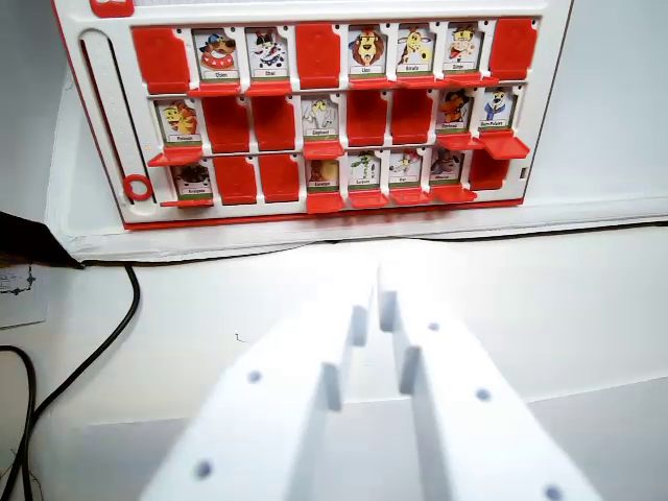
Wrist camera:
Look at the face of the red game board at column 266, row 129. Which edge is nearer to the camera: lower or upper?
Upper.
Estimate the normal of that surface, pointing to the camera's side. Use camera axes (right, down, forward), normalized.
[0.09, 0.53, -0.84]
